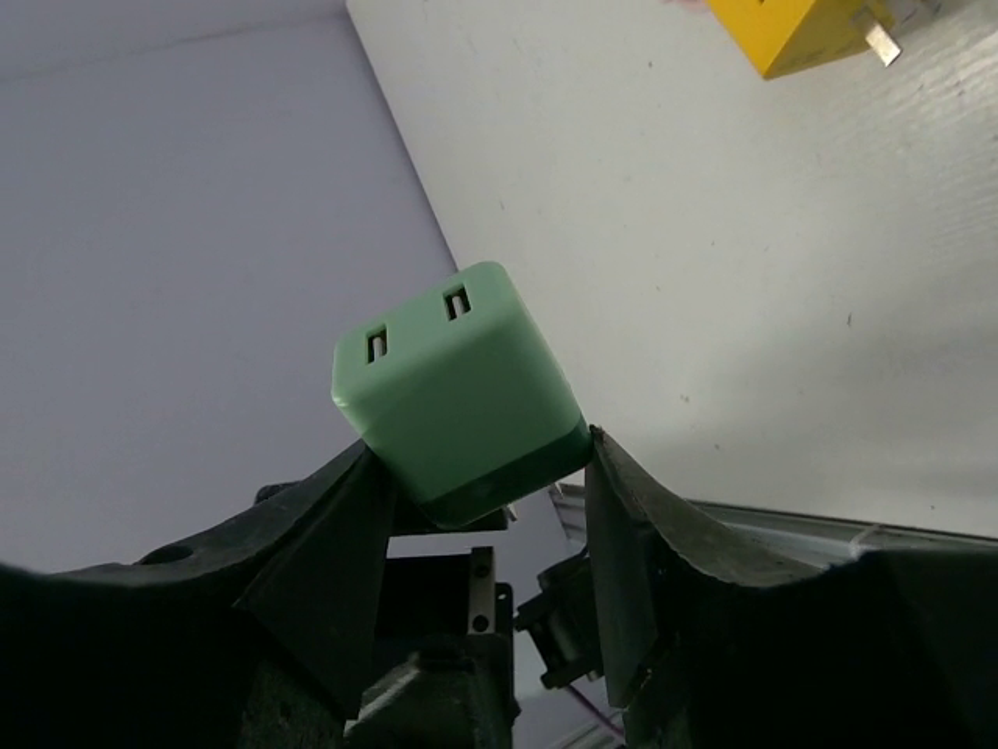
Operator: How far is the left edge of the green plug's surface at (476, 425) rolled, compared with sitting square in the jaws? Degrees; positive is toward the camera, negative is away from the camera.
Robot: 10
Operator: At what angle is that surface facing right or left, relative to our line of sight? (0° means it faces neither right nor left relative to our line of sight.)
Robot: right by 8 deg
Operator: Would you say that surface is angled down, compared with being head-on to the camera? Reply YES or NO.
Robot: YES
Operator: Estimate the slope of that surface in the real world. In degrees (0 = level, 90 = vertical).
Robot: 72 deg
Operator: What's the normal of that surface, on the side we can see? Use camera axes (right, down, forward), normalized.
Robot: [0.15, 0.53, -0.84]
